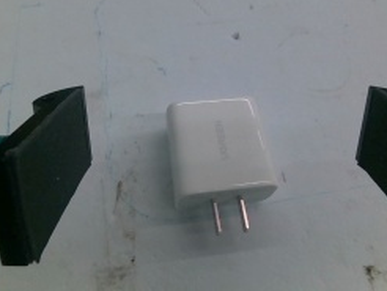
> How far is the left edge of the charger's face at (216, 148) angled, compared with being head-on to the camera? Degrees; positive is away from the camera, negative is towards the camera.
-6
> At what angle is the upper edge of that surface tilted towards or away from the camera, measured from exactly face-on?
away by 26 deg
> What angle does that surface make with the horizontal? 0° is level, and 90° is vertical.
2 deg
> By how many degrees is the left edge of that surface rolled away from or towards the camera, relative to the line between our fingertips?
towards by 2 deg
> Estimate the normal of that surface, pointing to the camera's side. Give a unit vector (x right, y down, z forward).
x=0.03, y=-0.44, z=-0.90
